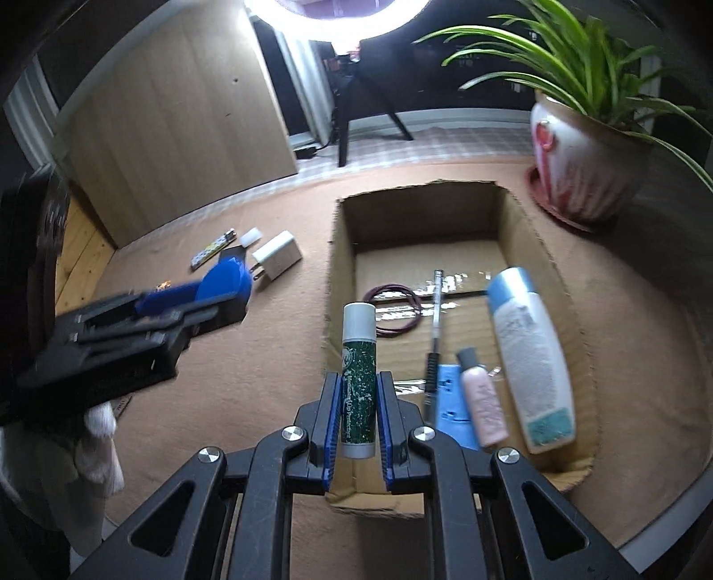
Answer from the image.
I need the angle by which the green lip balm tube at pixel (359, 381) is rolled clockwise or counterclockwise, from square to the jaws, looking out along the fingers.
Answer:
1 deg clockwise
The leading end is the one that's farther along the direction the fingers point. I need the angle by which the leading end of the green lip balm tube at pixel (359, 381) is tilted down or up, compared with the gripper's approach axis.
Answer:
53 deg up
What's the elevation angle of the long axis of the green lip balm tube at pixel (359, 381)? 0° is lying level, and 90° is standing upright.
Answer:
9 deg
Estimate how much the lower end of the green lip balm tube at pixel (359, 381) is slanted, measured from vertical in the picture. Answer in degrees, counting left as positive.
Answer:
1
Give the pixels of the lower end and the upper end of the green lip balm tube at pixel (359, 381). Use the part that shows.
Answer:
(358, 459) and (360, 302)
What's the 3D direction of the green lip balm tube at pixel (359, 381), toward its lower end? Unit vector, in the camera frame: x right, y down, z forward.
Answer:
[-0.01, 0.90, -0.44]
